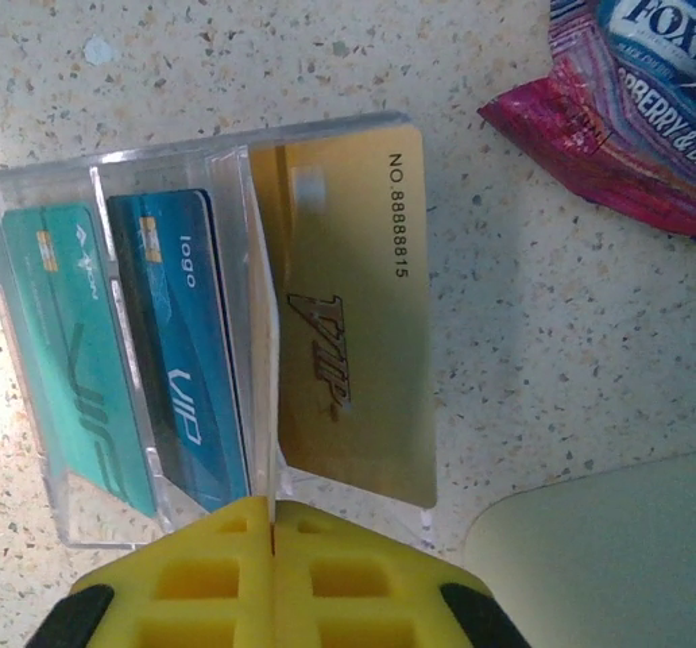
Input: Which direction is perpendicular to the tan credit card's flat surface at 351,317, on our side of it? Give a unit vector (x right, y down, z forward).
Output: x=-0.51, y=0.28, z=-0.81
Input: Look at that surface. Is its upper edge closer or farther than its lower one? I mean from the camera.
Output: closer
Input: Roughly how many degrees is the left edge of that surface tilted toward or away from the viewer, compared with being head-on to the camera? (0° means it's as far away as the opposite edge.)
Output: away from the viewer by 31 degrees
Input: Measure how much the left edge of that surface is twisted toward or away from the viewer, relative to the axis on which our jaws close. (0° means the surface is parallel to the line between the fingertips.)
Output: away from the viewer by 38 degrees
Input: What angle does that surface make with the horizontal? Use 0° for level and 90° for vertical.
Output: 40 degrees
